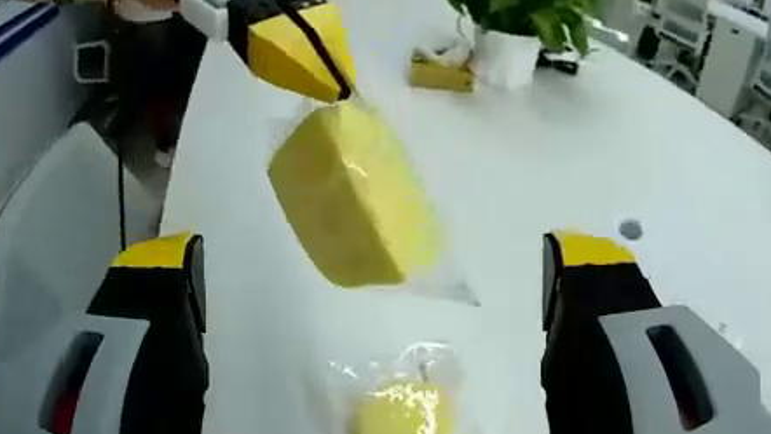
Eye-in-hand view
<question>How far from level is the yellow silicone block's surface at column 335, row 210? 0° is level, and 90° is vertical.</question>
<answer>78 deg</answer>
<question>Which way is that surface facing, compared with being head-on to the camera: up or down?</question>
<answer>down</answer>
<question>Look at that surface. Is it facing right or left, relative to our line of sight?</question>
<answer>left</answer>
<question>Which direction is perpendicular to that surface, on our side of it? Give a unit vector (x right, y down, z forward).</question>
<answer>(-0.63, 0.41, -0.66)</answer>
